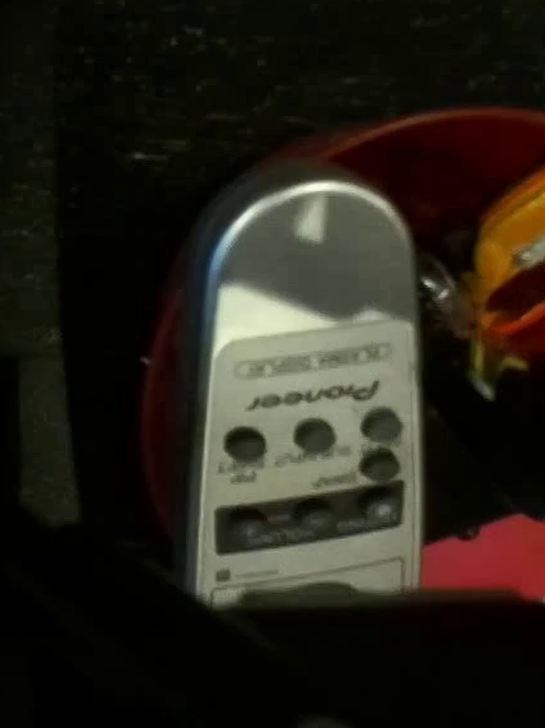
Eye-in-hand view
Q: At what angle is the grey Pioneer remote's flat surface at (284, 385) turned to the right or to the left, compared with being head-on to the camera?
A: 19° to the right.
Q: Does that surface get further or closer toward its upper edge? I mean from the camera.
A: Closer.
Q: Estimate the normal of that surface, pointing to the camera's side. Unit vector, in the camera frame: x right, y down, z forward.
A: (0.28, 0.39, -0.88)
